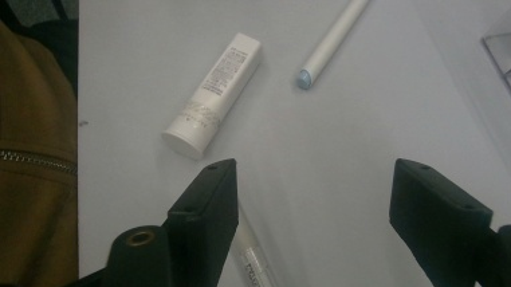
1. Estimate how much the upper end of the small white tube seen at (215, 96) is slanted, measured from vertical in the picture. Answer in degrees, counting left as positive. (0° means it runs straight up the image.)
-33
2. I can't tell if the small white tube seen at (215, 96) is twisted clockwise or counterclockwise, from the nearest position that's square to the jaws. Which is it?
clockwise
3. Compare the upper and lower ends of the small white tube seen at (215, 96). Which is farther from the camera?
upper
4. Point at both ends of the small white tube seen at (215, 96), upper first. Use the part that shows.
(253, 38) and (179, 152)
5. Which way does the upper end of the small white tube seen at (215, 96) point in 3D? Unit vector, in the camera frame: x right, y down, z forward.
x=0.42, y=-0.80, z=0.41
